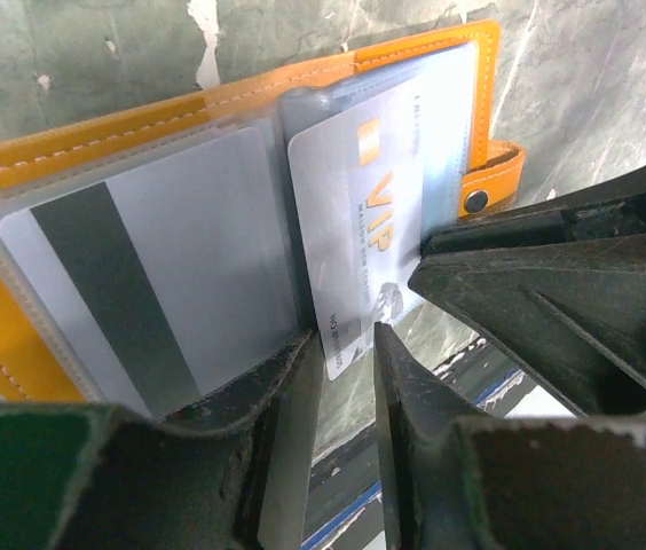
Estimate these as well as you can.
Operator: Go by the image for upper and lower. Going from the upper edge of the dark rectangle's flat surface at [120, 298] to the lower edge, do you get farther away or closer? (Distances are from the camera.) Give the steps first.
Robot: Normal (right, down, forward): x=0.62, y=0.43, z=-0.65
Result: Farther away.
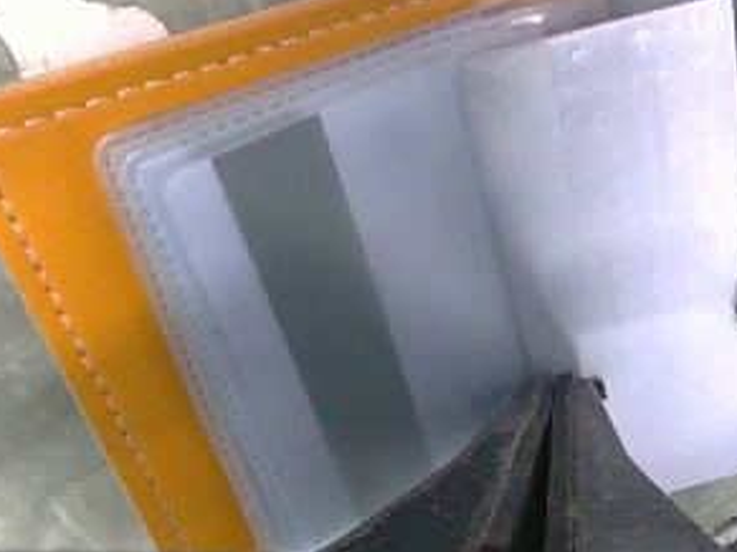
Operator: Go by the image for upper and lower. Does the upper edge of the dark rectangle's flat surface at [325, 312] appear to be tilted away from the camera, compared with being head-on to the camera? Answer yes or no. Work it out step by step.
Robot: Normal (right, down, forward): x=0.31, y=0.43, z=-0.85
Result: No.
